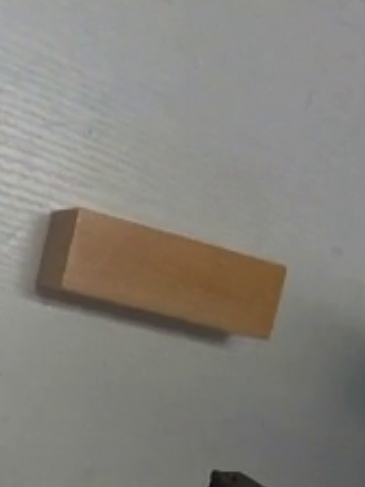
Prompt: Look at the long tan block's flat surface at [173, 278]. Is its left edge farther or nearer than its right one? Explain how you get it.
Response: Normal (right, down, forward): x=0.45, y=0.02, z=-0.89
Result: Nearer

